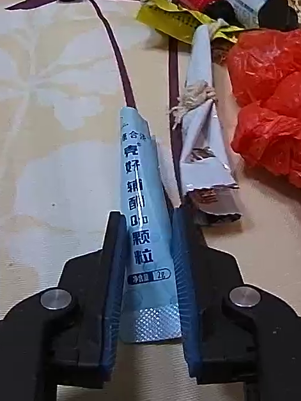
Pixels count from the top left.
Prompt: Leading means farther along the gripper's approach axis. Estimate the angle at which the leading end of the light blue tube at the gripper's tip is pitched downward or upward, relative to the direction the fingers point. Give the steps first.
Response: Ends: upper (136, 106); lower (156, 341)
Axis, lower to upper (right, down, forward): x=-0.08, y=-0.86, z=0.50
Fingers: x=-0.02, y=-0.44, z=0.90
Result: 34° up

